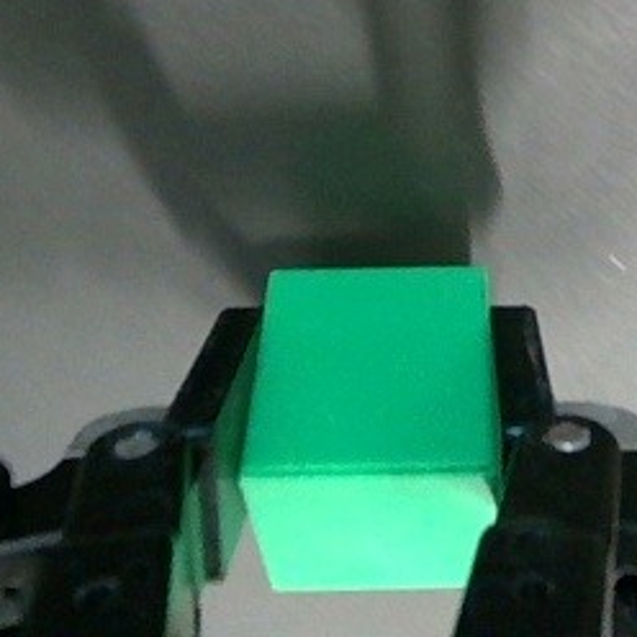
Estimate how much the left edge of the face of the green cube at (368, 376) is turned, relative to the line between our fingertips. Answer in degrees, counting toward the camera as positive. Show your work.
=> Normal (right, down, forward): x=-0.06, y=-0.59, z=-0.81
Line between the fingertips: x=0.99, y=0.00, z=-0.13
Result: 2
